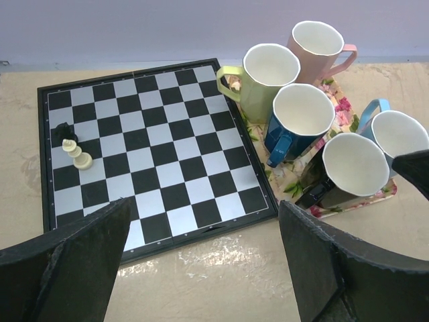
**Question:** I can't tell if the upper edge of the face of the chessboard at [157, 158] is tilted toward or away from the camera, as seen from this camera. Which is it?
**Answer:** Away from the camera.

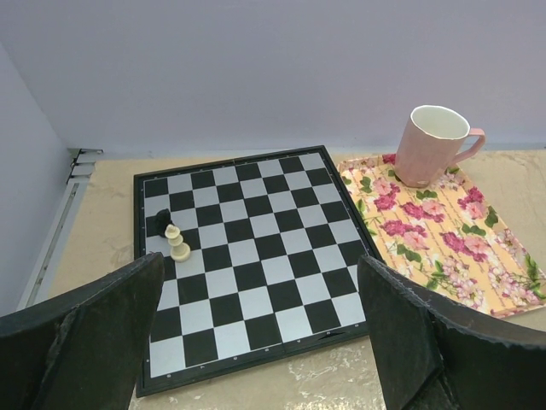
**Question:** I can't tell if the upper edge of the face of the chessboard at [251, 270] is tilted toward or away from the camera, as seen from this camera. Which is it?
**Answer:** Away from the camera.

